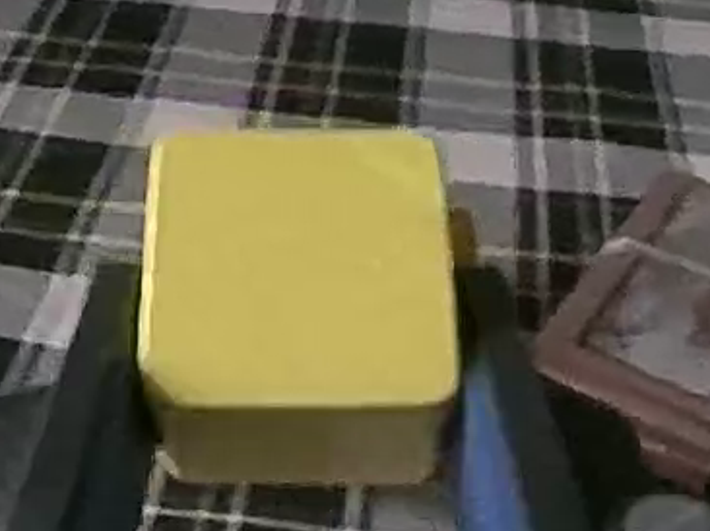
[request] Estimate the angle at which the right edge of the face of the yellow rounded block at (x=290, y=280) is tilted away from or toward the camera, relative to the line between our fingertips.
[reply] 2° toward the camera
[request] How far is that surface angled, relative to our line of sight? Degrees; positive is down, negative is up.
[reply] -23
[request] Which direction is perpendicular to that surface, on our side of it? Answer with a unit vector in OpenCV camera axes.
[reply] (0.02, -0.40, -0.91)
